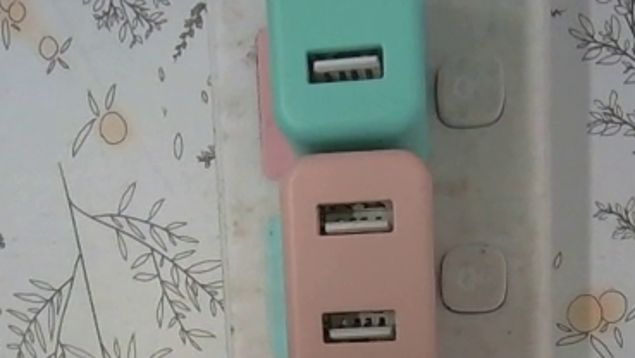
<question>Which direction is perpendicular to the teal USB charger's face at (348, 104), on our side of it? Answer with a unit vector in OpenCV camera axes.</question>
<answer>(-0.16, -0.19, -0.97)</answer>
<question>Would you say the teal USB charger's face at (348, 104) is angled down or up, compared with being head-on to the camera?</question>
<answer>up</answer>
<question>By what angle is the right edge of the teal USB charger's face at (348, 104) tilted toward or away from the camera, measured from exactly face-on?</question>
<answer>7° toward the camera</answer>
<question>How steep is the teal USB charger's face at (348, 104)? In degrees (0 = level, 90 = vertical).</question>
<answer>1°</answer>
